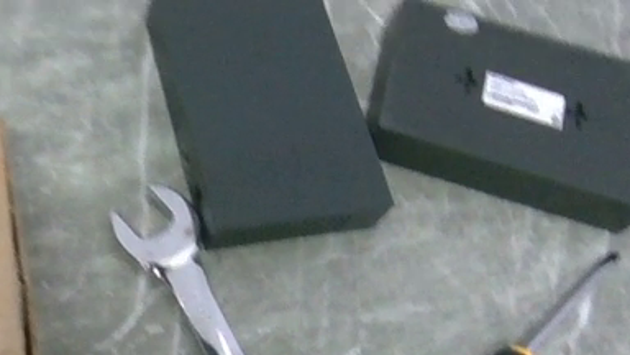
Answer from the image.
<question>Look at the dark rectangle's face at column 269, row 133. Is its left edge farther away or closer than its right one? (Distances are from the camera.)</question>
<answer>closer</answer>
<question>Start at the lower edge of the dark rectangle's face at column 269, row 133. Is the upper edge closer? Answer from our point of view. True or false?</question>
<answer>false</answer>
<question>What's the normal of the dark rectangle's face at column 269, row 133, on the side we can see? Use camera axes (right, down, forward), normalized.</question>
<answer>[0.34, -0.53, -0.78]</answer>
